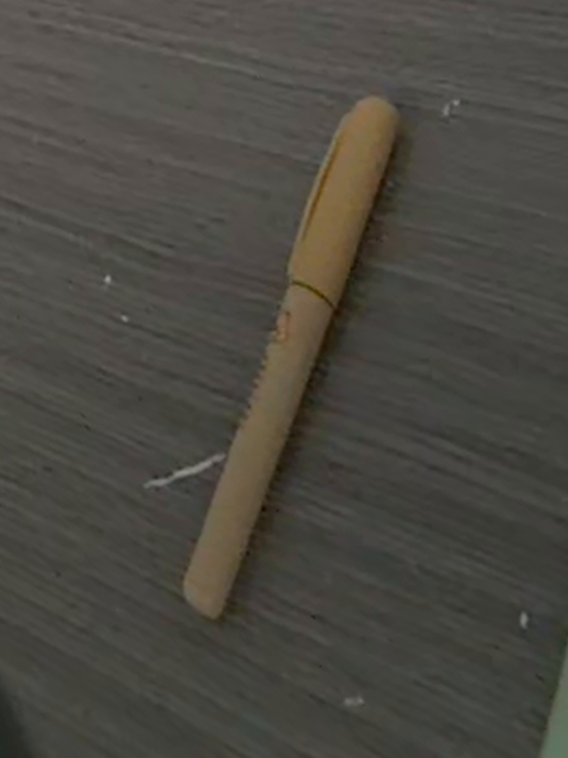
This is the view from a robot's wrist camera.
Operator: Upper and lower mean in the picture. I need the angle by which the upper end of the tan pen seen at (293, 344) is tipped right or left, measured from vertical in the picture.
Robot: 19° right
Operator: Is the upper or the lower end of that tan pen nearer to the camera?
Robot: Lower
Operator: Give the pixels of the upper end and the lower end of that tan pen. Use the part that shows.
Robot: (378, 97) and (200, 613)
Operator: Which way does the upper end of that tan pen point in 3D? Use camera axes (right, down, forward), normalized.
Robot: (0.41, -0.87, 0.25)
